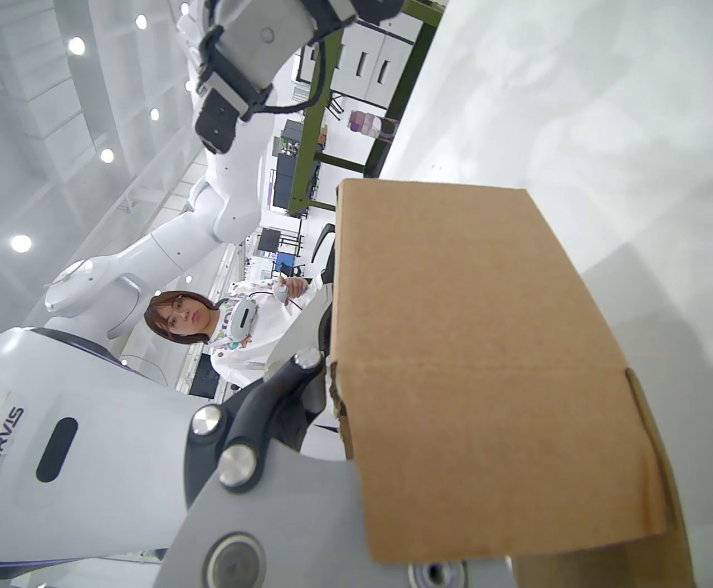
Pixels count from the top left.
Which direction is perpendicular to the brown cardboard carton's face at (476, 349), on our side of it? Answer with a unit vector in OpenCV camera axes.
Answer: (0.06, -0.56, -0.83)
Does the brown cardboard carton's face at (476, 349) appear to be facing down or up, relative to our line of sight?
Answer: up
